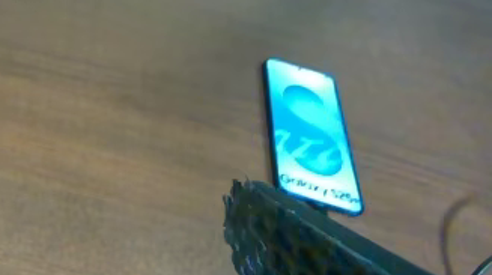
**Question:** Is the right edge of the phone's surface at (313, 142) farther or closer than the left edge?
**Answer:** farther

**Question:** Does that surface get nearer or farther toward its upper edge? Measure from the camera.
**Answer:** farther

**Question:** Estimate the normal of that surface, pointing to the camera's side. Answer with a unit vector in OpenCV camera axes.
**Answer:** x=0.48, y=-0.48, z=-0.73

